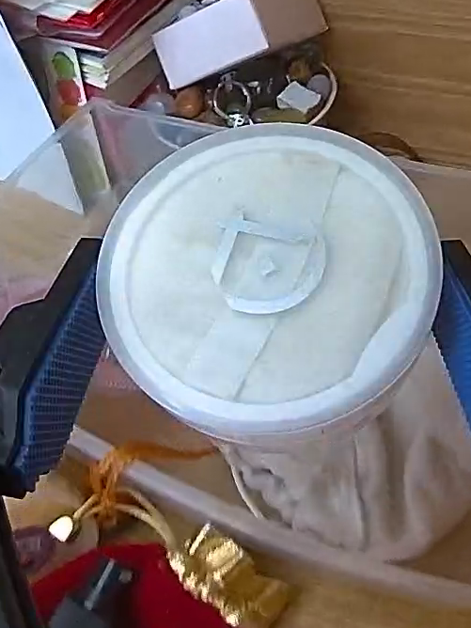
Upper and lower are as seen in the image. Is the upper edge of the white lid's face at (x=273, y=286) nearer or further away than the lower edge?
further away
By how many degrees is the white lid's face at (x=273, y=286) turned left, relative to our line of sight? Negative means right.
7
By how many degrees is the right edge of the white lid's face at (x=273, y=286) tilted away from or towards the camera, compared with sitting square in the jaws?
towards by 7 deg
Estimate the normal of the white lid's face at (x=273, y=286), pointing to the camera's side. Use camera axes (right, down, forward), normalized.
(-0.17, -0.31, -0.93)
